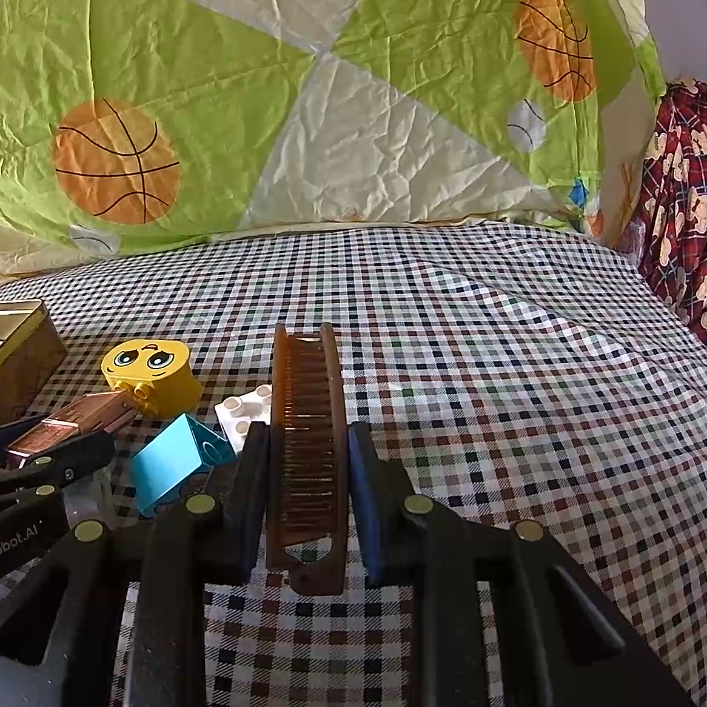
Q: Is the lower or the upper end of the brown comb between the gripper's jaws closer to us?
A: The lower end.
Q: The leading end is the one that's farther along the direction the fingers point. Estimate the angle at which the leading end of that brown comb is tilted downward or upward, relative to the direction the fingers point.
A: Upward by 35 degrees.
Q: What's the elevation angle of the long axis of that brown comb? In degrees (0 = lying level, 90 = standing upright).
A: 14 degrees.
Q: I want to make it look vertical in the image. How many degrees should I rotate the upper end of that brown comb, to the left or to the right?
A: Turn it to the left by 2 degrees.
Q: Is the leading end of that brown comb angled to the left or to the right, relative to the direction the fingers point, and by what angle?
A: To the right by 2 degrees.
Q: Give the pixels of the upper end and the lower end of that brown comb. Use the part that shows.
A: (312, 323) and (304, 595)
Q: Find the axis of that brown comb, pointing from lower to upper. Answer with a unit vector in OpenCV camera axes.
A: [-0.05, -0.80, 0.60]
